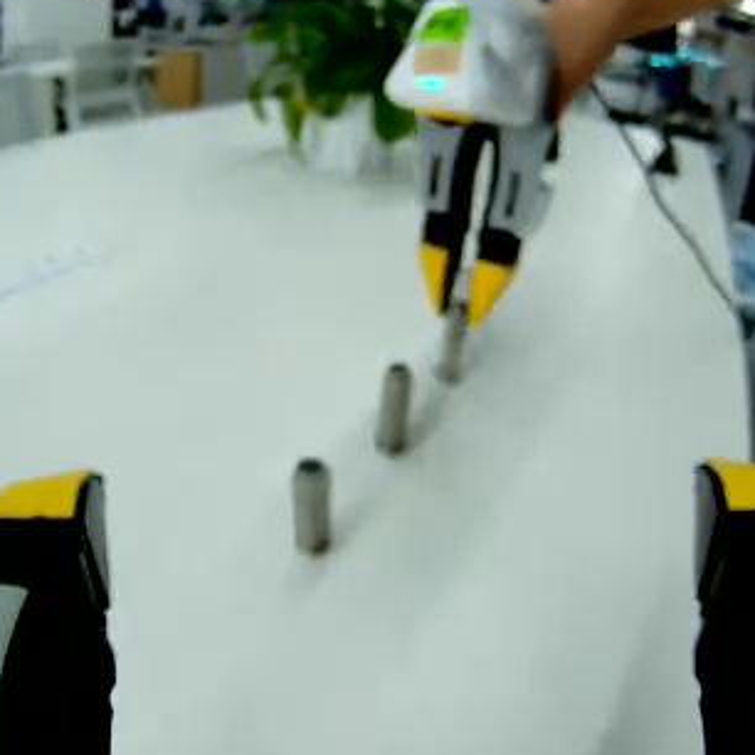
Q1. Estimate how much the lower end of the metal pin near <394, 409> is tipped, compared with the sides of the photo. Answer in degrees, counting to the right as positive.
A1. -6

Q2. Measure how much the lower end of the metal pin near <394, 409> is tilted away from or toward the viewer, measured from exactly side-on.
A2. 42 degrees away

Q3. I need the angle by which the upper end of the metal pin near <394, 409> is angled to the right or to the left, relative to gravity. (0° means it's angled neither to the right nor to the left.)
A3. 0 degrees

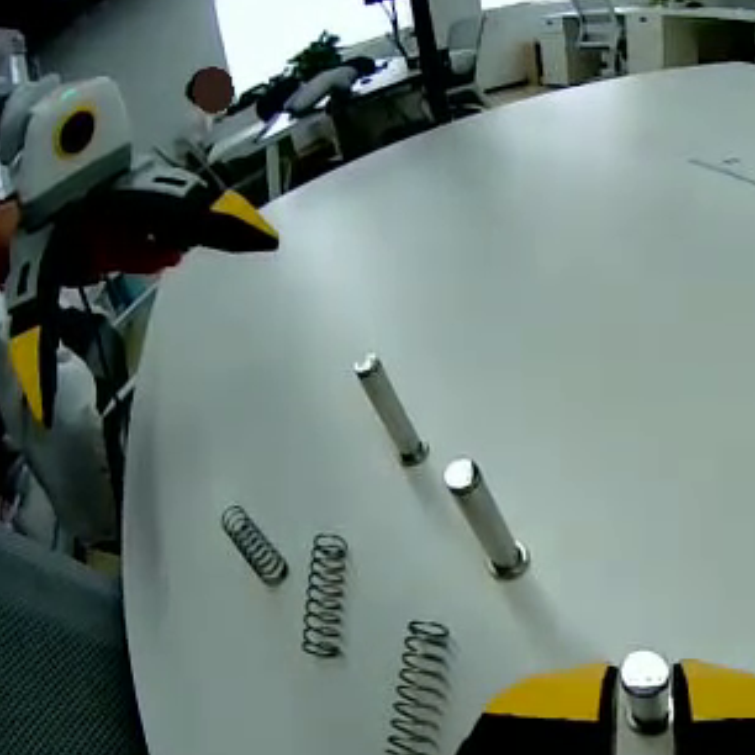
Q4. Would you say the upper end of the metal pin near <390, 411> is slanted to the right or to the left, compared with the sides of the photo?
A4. Left

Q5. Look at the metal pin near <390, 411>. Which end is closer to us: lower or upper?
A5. Upper

